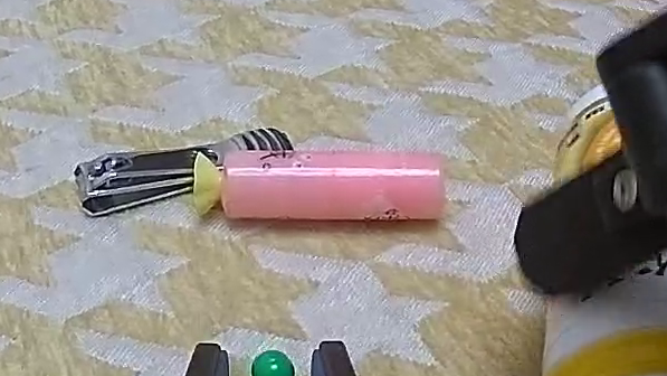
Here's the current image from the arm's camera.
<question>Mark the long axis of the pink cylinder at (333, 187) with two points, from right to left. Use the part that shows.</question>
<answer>(445, 188) and (221, 186)</answer>
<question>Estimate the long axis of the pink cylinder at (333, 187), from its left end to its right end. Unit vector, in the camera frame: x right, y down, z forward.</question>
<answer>(1.00, 0.01, 0.04)</answer>
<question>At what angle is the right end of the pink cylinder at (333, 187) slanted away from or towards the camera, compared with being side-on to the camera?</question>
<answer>Away by 2 degrees</answer>
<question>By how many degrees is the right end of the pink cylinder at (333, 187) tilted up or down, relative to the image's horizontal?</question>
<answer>Down by 1 degree</answer>
